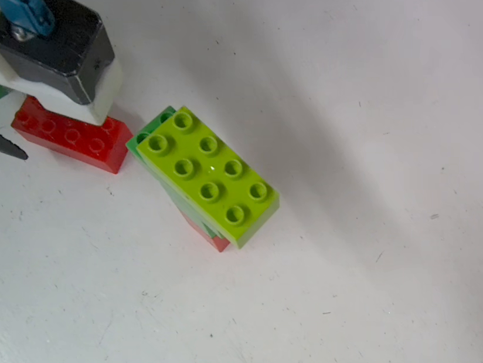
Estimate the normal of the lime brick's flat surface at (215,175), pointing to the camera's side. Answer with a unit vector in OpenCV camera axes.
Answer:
[-0.08, -0.38, -0.92]
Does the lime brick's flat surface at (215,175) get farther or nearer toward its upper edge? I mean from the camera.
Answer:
Farther
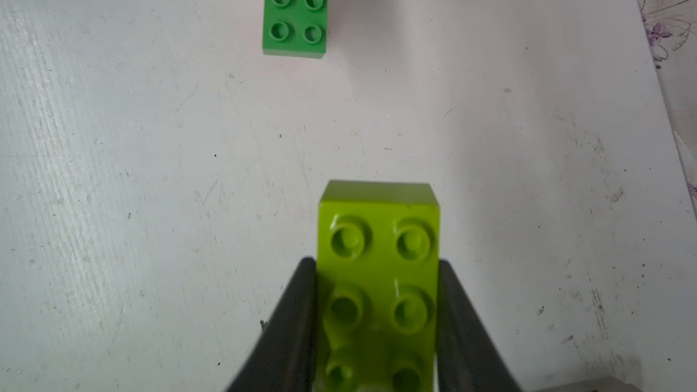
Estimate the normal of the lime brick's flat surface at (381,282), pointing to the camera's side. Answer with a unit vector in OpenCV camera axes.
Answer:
[-0.01, 0.25, -0.97]
